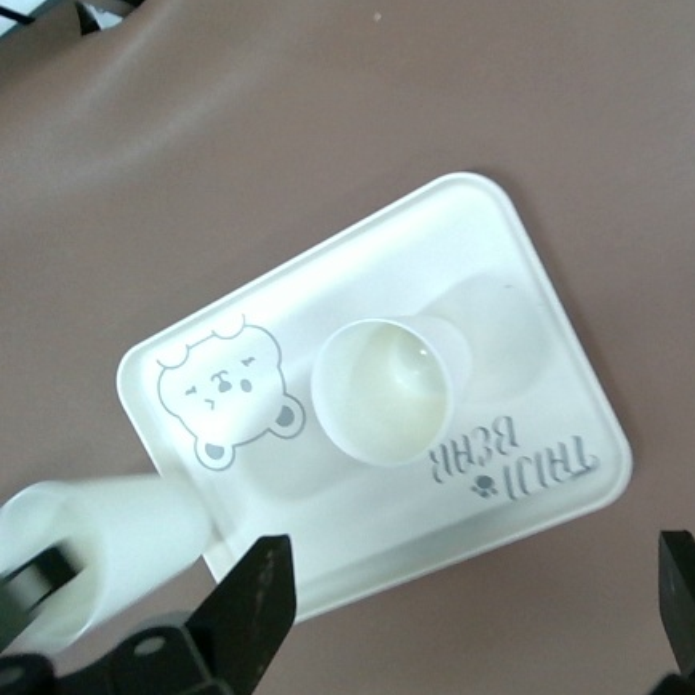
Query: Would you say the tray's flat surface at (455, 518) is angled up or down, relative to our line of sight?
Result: Down
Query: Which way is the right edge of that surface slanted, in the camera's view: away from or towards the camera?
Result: Towards
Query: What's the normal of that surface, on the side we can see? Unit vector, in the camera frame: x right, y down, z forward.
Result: [-0.43, 0.19, -0.88]
